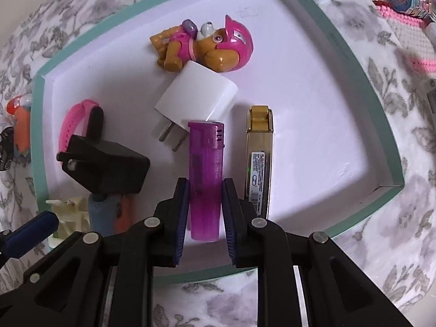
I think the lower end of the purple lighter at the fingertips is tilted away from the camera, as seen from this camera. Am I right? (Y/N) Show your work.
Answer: Ends: lower [205, 241]; upper [205, 121]
Axis, upper to lower (right, down, forward): [-0.01, 0.96, 0.28]
Result: Y
